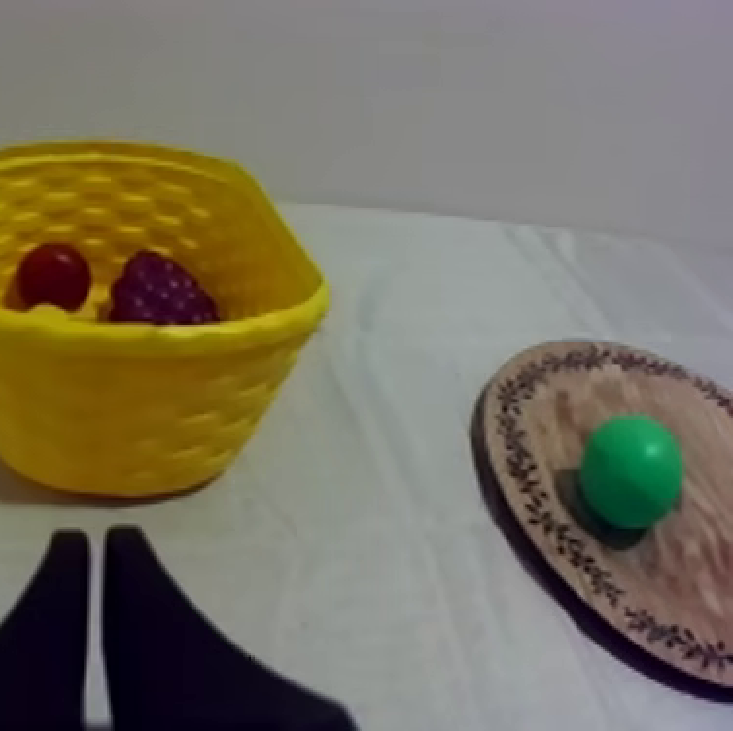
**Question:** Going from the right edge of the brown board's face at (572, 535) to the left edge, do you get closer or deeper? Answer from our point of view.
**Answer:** Closer

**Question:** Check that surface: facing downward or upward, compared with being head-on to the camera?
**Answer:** Up

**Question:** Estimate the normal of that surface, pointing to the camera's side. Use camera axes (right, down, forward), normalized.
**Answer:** x=0.27, y=-0.79, z=-0.55

